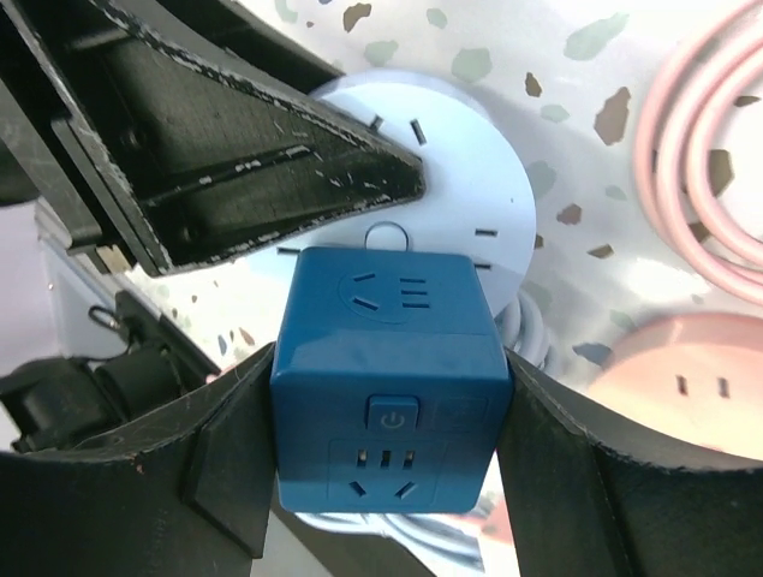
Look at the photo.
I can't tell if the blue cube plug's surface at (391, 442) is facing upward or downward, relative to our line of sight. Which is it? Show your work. Normal (right, down, forward): x=0.02, y=0.50, z=-0.86
Result: Down.
